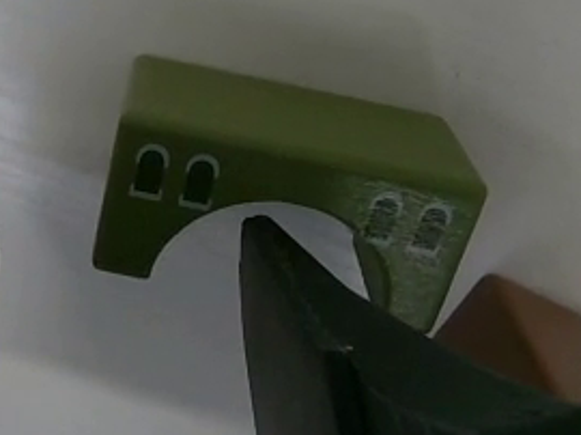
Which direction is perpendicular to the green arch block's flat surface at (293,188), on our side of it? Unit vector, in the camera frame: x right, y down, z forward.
x=0.08, y=0.46, z=-0.88
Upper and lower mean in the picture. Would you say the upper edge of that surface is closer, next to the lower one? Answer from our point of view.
Yes.
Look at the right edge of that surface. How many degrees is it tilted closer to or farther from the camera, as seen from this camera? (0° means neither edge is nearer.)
Farther from the camera by 6°.
